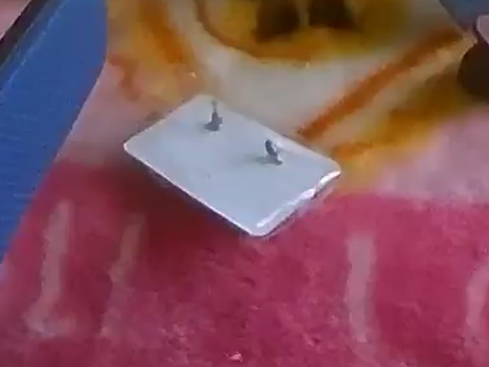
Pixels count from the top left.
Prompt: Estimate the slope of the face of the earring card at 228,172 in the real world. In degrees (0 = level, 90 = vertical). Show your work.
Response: Normal (right, down, forward): (-0.13, -0.72, -0.68)
Up: (-0.17, -0.62, -0.77)
Result: 8°

